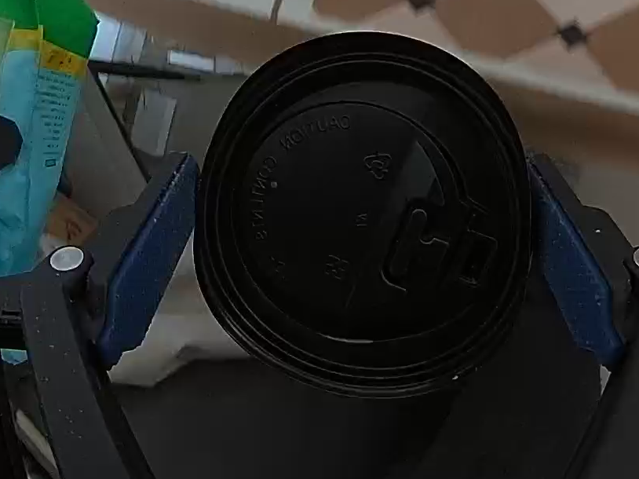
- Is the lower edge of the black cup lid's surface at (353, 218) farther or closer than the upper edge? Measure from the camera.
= Farther.
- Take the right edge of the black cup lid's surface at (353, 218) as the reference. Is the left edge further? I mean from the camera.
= Yes.
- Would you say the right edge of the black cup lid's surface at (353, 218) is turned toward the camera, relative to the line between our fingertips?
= Yes.
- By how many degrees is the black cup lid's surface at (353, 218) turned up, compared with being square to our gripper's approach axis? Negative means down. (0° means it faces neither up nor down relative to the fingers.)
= 29
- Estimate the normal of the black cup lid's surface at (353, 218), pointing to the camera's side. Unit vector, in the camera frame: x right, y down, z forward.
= [-0.24, 0.18, -0.95]
